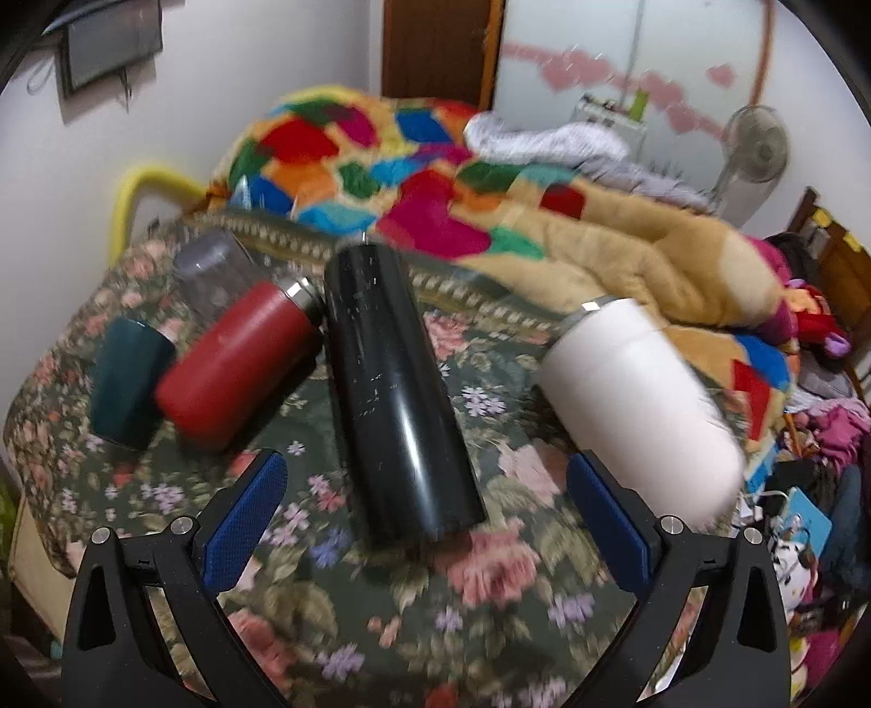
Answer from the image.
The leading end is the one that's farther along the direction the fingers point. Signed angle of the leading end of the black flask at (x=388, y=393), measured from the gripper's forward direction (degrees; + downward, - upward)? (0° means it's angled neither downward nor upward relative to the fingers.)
-44

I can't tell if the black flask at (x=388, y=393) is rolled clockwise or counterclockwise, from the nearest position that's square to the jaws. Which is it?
CCW

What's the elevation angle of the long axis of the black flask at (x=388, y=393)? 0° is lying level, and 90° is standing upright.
2 deg

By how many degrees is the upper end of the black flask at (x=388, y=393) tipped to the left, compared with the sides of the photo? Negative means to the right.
14

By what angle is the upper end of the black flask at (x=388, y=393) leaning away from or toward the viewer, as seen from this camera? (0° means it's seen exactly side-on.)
away by 34 deg

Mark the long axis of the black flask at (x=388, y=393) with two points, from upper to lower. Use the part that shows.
(x=352, y=236) and (x=430, y=548)

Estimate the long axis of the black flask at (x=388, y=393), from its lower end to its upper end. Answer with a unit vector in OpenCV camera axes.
(-0.28, -0.82, 0.51)

